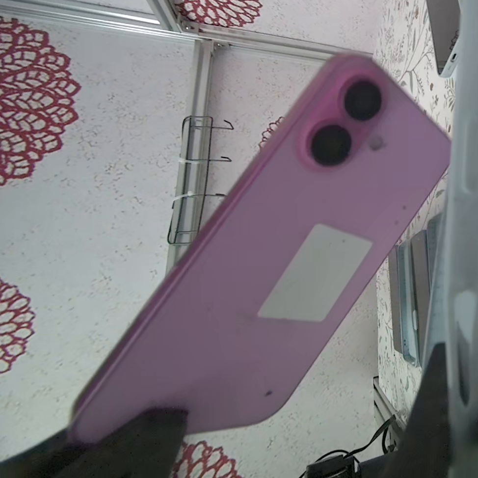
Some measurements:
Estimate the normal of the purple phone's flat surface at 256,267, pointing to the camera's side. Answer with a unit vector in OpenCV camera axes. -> (0.10, 0.56, -0.82)
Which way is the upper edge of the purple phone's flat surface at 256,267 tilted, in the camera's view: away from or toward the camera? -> toward
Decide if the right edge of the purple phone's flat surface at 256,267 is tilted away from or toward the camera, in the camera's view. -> away
